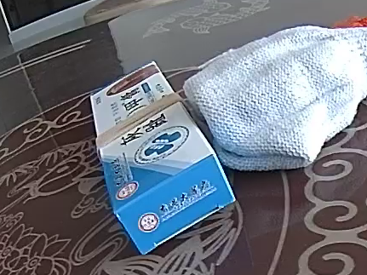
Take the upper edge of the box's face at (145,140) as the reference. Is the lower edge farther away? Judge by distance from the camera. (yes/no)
No

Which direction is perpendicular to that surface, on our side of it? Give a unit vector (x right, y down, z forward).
[-0.40, -0.81, -0.43]

